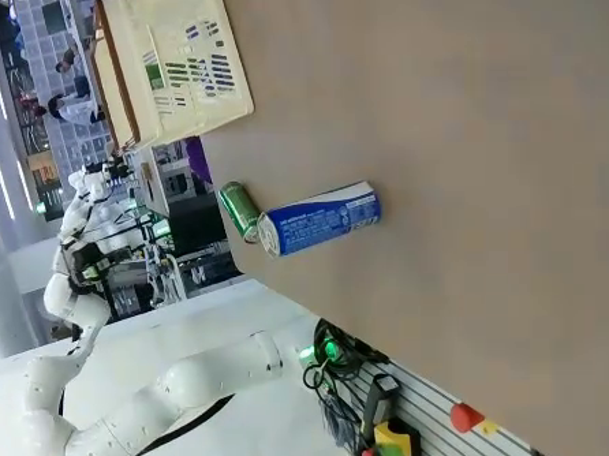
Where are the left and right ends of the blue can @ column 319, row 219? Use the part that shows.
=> column 260, row 240 and column 378, row 198
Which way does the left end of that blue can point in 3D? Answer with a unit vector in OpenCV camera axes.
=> x=-0.89, y=0.32, z=-0.33
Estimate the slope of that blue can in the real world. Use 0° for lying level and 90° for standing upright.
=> 85 degrees.
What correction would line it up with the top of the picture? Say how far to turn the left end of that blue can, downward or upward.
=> Turn it 20 degrees upward.
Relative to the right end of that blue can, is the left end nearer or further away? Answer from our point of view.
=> Nearer.
